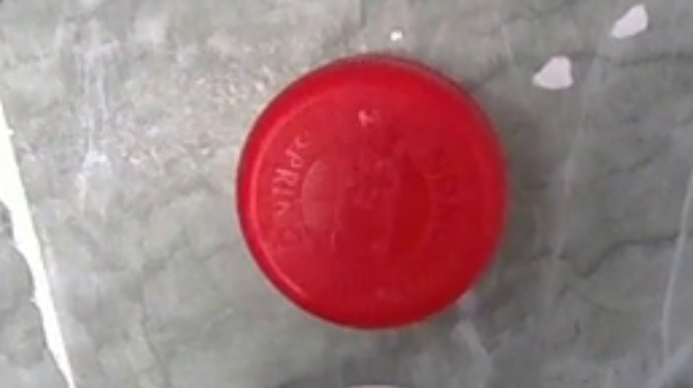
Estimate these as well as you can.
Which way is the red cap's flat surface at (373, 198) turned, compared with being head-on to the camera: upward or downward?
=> down
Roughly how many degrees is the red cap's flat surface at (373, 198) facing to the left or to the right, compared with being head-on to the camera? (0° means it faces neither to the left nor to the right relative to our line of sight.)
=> 1 deg left
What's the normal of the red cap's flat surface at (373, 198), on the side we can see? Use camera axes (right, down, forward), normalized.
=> [-0.05, 0.15, -0.99]
